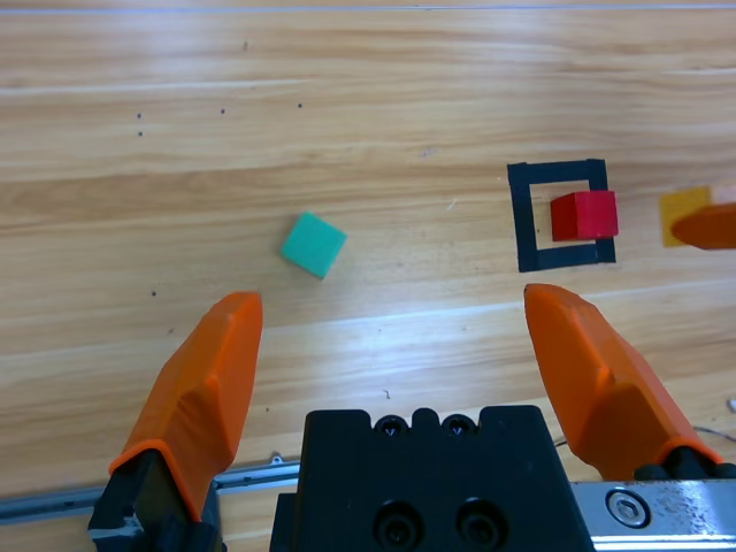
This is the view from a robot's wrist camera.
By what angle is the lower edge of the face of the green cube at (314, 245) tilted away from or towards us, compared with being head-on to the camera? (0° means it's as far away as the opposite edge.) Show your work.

Normal (right, down, forward): x=0.14, y=-0.05, z=-0.99
Result: 7 degrees towards

